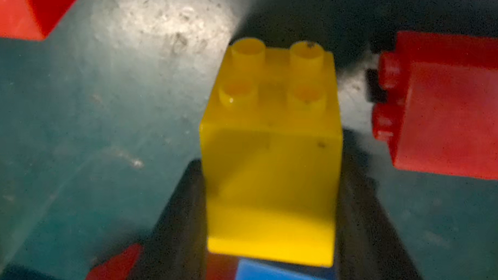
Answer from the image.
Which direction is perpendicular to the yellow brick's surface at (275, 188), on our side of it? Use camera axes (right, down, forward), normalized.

[-0.09, 0.63, -0.77]

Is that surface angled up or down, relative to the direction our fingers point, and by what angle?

Up by 10°.

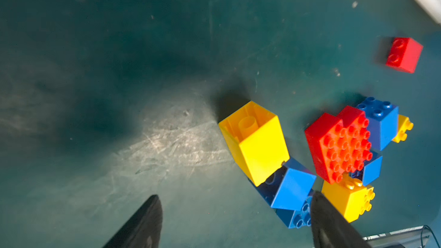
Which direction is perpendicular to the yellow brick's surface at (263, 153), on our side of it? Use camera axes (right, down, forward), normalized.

[0.41, 0.40, -0.82]

